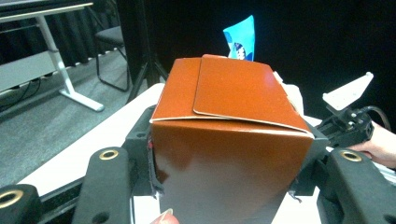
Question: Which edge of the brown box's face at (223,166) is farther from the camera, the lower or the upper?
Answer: Lower

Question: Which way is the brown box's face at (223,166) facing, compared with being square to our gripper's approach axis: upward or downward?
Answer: Down

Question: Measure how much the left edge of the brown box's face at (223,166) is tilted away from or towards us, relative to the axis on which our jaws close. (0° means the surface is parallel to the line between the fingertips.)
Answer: Away by 3°

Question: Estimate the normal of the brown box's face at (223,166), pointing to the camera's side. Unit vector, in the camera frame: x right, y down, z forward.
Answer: (-0.05, 0.51, -0.86)

